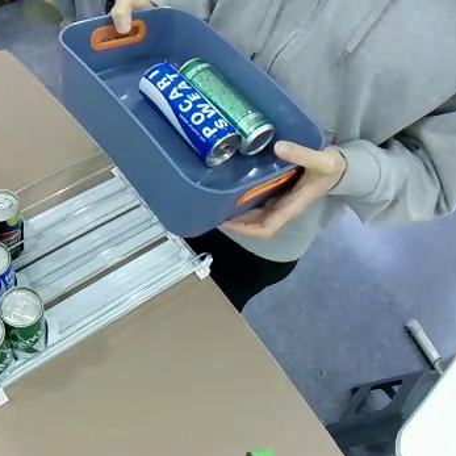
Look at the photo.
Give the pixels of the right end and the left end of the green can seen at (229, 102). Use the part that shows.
(269, 144) and (186, 61)

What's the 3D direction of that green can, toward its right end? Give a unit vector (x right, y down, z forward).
x=0.63, y=0.76, z=-0.17

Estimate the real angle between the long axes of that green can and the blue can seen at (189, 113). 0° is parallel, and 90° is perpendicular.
3°

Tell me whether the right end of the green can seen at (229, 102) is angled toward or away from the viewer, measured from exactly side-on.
Toward

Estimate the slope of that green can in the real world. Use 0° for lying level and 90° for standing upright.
4°

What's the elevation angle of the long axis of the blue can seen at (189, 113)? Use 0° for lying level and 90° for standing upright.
2°

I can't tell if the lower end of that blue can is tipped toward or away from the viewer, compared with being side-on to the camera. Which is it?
Toward

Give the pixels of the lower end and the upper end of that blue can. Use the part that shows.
(230, 157) and (146, 71)

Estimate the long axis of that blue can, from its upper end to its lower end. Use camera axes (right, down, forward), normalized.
x=0.61, y=0.76, z=-0.22

